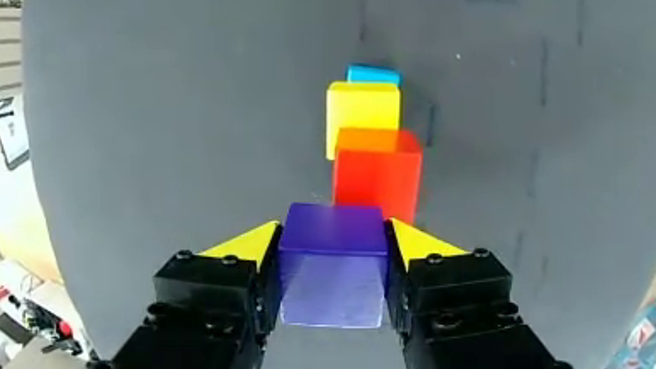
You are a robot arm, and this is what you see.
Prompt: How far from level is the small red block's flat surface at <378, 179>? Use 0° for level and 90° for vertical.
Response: 0°

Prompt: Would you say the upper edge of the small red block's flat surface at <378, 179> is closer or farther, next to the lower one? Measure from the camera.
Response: closer

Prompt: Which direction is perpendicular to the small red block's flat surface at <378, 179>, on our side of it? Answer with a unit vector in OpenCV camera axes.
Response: [-0.11, 0.39, -0.91]

